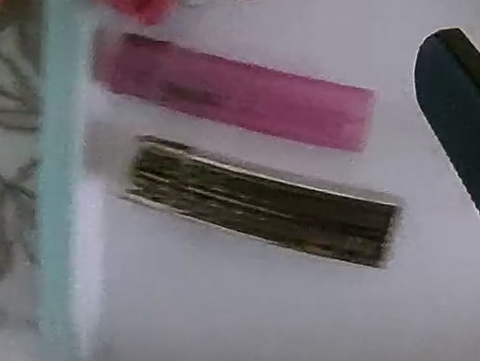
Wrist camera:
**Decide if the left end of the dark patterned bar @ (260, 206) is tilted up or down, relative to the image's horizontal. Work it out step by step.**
Ends: left (129, 162); right (394, 239)
Result: up

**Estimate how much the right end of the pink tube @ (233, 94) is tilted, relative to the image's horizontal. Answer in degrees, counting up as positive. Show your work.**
Ends: right (370, 125); left (98, 54)
Result: -14

